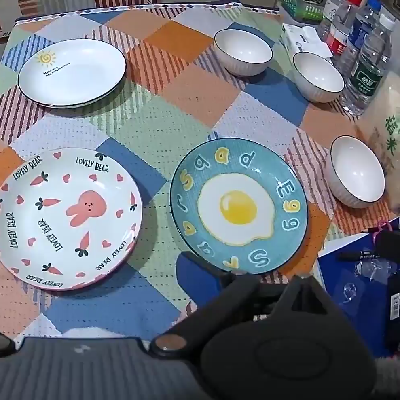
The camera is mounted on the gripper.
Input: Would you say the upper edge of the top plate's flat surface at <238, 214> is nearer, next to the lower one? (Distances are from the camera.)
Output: No.
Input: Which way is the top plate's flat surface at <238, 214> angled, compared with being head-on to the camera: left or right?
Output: Right.
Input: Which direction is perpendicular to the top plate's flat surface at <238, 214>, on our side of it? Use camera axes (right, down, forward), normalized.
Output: x=0.18, y=-0.46, z=-0.87
